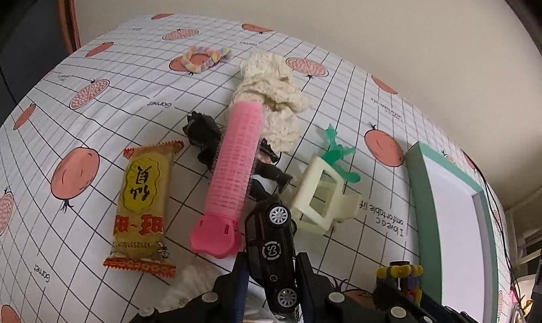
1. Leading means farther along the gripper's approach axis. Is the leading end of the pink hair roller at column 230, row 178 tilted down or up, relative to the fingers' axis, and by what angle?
64 deg up
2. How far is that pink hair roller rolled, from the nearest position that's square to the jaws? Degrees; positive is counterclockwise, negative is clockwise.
-12
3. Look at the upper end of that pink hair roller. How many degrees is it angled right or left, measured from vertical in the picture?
14 deg right
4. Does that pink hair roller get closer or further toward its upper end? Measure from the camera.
Further
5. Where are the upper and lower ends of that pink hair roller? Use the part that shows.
column 252, row 100 and column 213, row 257
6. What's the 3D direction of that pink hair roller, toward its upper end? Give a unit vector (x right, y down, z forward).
x=0.18, y=-0.90, z=0.39
